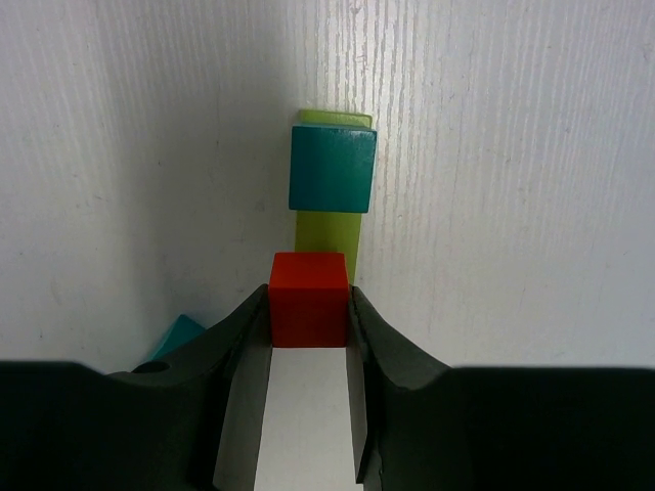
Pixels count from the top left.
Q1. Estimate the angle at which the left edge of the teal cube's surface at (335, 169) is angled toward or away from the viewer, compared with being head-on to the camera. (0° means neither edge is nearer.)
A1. 6° toward

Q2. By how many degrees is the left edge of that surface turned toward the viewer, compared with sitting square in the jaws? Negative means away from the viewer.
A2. 6

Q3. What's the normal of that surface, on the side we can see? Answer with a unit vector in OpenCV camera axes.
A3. [0.09, 0.31, -0.95]

